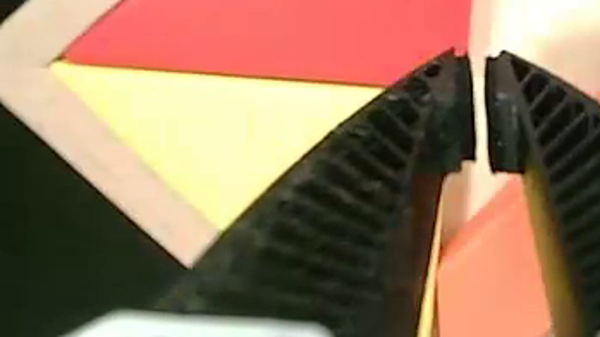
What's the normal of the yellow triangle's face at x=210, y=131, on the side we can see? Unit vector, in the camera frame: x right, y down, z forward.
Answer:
[-0.21, 0.51, -0.83]
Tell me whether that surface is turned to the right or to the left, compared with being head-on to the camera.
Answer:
to the left
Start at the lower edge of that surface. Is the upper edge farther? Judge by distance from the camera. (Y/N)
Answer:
N
